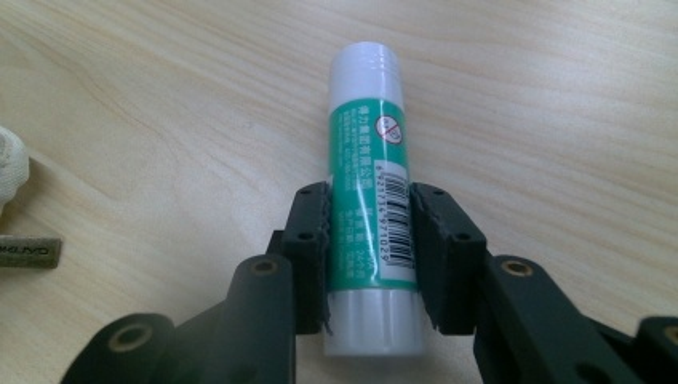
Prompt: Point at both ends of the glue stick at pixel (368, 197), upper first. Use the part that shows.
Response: (362, 42) and (374, 354)

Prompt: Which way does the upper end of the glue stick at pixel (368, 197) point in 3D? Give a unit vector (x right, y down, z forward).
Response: [0.00, -0.92, 0.39]

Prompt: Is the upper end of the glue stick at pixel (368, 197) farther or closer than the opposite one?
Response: Farther.

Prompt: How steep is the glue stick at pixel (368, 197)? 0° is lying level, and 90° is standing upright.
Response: 4°.

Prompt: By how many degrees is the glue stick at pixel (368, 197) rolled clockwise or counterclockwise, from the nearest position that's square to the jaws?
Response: 0°.

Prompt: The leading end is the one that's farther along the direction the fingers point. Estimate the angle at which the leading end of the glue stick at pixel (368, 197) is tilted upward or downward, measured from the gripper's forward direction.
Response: 49° up.

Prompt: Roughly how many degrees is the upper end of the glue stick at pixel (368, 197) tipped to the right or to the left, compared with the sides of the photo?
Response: 2° left.

